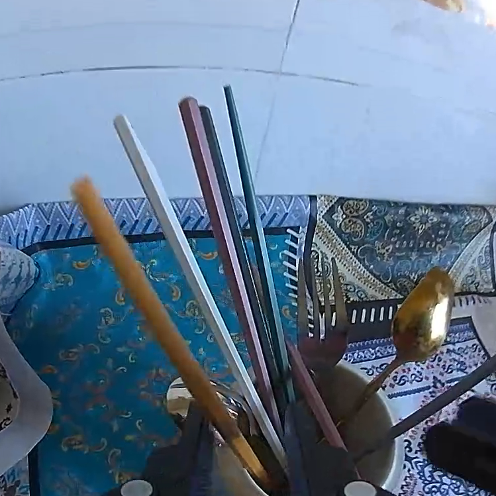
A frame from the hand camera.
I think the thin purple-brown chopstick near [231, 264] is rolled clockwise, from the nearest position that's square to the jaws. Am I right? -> no
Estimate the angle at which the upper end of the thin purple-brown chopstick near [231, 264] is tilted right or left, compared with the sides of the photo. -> 15 degrees left
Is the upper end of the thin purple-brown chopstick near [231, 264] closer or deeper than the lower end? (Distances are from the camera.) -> closer
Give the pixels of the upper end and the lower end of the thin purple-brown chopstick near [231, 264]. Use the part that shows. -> [185, 98] and [277, 431]
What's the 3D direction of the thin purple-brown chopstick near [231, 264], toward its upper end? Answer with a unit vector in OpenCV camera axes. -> (-0.24, -0.94, -0.22)
